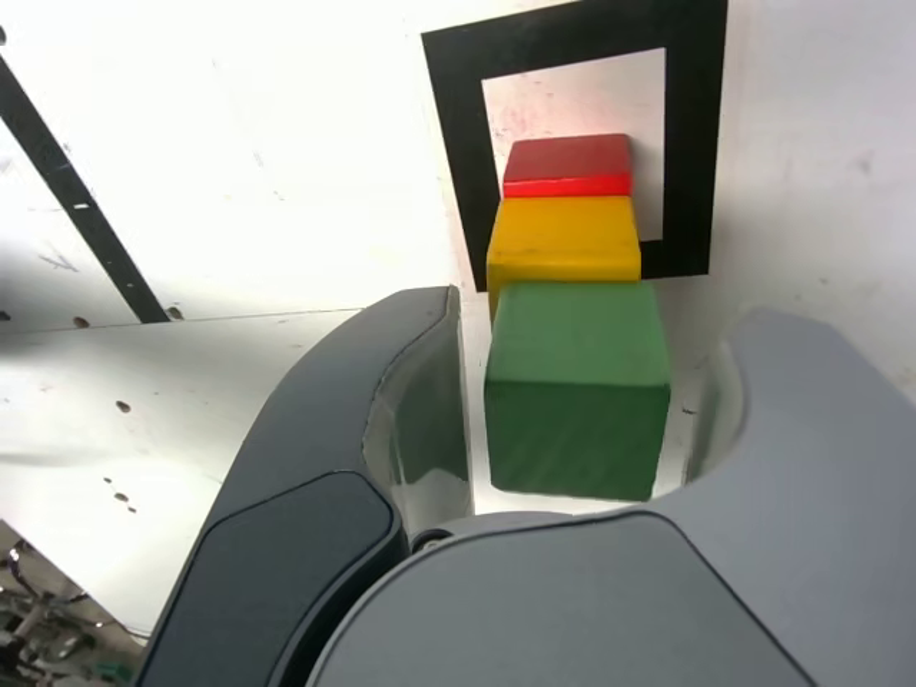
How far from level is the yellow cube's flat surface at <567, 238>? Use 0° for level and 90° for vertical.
88°
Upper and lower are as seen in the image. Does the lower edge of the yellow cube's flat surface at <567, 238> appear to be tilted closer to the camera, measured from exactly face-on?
yep
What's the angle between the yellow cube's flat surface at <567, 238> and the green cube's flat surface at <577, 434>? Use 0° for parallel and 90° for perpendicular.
79°
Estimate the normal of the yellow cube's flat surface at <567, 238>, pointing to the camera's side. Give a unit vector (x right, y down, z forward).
[-0.12, -0.76, -0.64]
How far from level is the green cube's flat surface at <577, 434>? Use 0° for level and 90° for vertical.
9°
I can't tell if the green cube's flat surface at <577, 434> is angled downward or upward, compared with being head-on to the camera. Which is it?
down
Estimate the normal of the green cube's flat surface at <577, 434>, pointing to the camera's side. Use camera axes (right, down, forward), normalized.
[-0.22, 0.49, -0.84]
